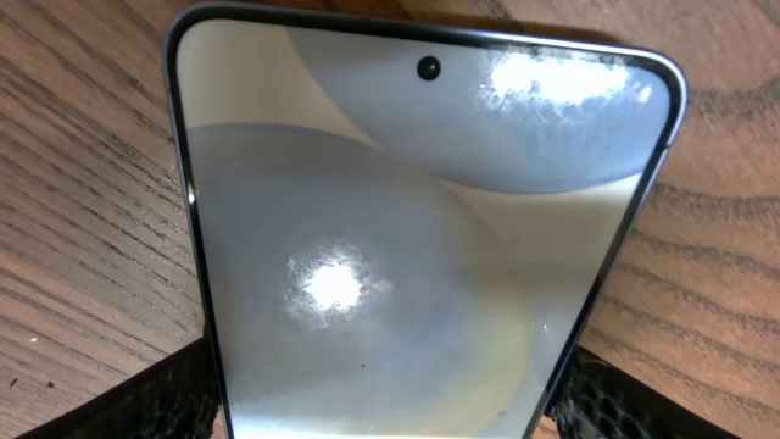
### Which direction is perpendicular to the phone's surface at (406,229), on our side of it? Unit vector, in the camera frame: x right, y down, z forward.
[-0.01, 0.45, -0.89]

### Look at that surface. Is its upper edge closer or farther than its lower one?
closer

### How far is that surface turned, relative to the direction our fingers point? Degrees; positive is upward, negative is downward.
-1

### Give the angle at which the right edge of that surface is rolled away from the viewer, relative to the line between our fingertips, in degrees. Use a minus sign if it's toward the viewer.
0

